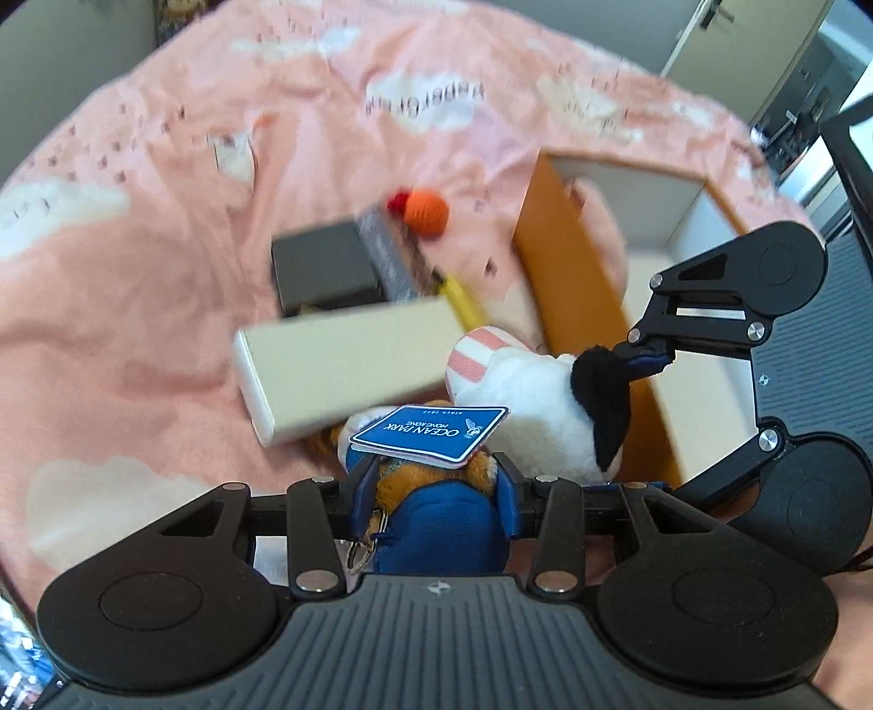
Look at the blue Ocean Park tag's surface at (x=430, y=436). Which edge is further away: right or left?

Left.

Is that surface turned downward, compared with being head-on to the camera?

No.

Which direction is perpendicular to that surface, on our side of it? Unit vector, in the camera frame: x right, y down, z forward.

x=-0.15, y=-0.93, z=-0.34

